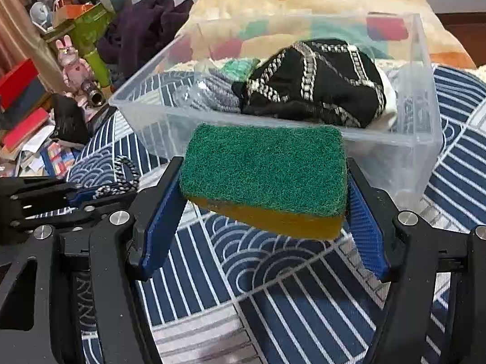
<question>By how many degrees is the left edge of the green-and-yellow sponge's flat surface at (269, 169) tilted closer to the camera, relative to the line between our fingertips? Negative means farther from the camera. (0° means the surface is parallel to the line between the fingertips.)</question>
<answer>-7</answer>
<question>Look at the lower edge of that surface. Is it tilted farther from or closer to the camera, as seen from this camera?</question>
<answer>closer to the camera</answer>
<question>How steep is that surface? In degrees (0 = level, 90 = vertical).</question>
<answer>17°</answer>
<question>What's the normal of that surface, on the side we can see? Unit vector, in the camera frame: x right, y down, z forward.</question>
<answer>x=-0.17, y=-0.37, z=-0.91</answer>
